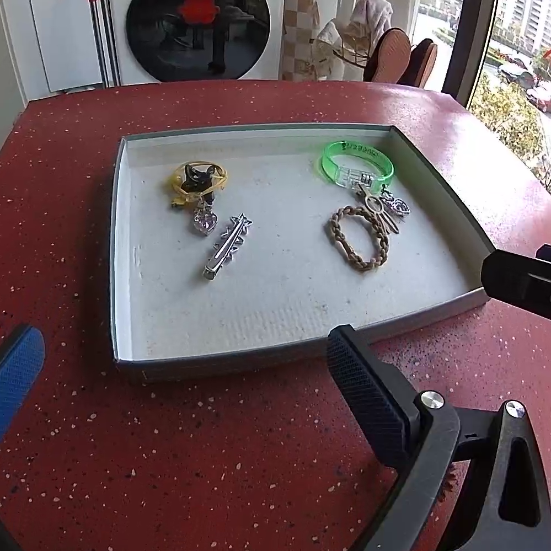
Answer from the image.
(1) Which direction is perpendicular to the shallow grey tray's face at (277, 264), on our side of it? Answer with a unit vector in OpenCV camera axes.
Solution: x=0.16, y=-0.57, z=-0.81
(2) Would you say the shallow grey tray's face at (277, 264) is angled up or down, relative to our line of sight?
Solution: Up.
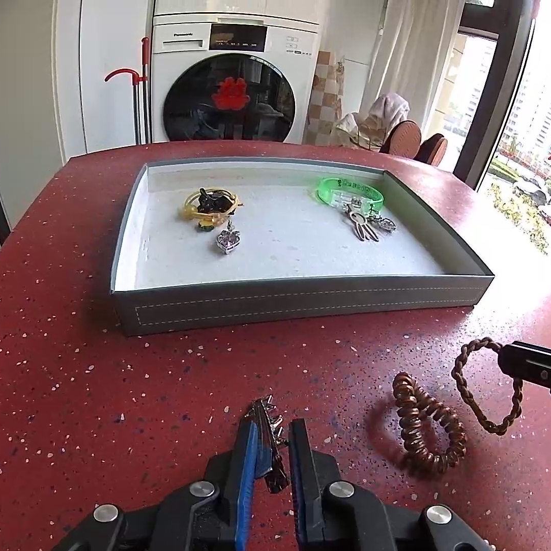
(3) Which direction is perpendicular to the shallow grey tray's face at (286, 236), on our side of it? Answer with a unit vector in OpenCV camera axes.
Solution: x=0.12, y=-0.75, z=-0.65
